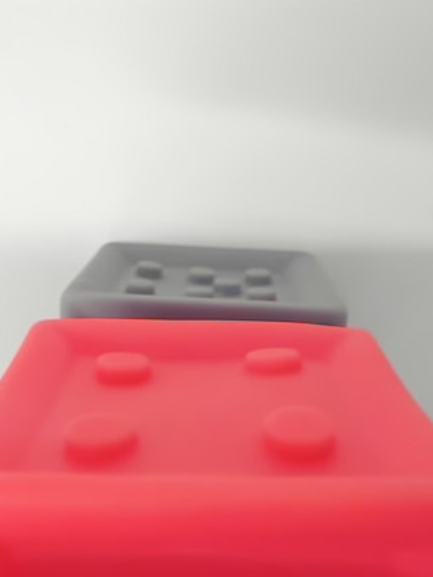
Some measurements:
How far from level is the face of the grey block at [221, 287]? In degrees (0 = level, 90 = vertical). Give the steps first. Normal (right, down, forward): (0.05, -0.97, -0.22)
Up: (-0.01, 0.23, -0.97)
Result: 89°
